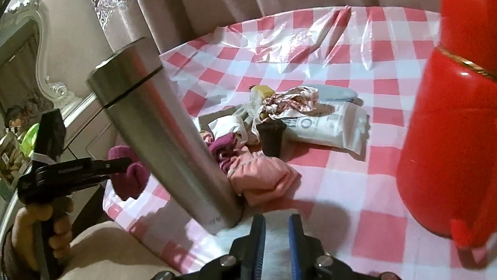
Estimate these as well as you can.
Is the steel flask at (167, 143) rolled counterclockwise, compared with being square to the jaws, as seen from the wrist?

yes

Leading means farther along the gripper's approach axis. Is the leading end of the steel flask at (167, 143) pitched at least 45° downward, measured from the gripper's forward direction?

yes

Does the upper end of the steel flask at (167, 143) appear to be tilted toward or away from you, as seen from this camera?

toward

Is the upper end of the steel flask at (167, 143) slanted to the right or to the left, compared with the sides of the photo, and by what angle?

left by 33°

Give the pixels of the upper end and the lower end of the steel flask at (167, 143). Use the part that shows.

(116, 51) and (231, 228)

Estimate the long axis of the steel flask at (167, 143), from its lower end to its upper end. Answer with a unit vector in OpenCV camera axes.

[-0.31, -0.76, -0.57]

